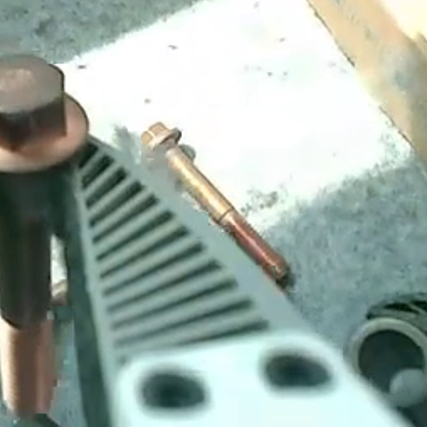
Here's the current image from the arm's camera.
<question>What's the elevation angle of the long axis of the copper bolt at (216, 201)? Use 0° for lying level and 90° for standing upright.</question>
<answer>2°.</answer>
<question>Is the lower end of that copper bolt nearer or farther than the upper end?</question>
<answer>Nearer.</answer>
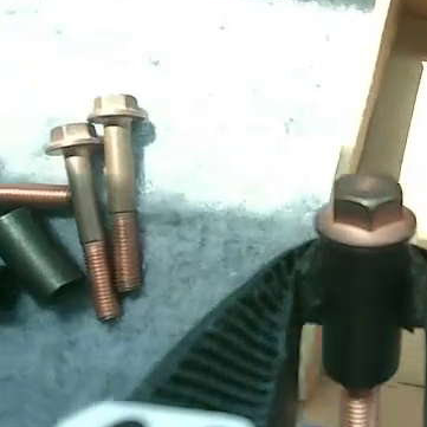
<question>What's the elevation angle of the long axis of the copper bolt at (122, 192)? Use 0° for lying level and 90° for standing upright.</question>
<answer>7°.</answer>
